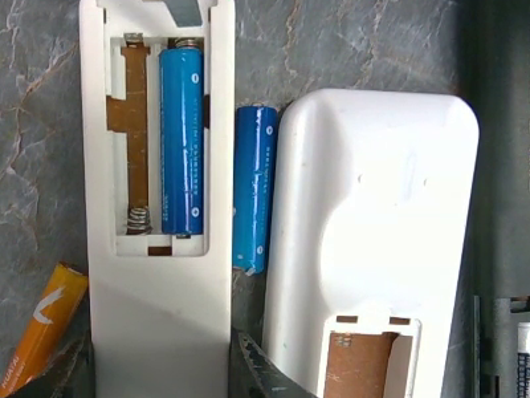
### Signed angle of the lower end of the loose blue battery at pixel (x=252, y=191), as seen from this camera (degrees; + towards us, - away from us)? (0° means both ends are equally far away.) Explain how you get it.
Ends: lower (x=249, y=273); upper (x=255, y=105)
Axis, upper to lower (right, down, forward): [-0.03, 1.00, -0.02]
Result: 2

